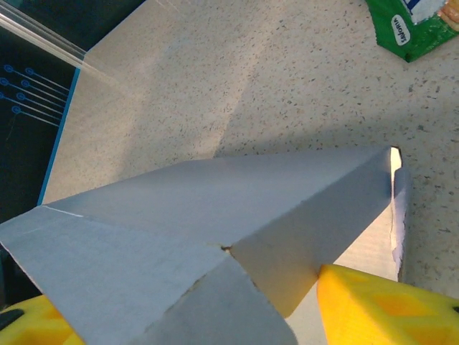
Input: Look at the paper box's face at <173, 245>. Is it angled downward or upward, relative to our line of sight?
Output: up
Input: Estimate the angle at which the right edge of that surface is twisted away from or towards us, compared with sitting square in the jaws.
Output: towards by 11°
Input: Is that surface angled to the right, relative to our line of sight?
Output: no
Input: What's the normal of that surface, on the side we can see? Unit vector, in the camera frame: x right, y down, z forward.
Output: x=-0.20, y=-0.96, z=-0.18
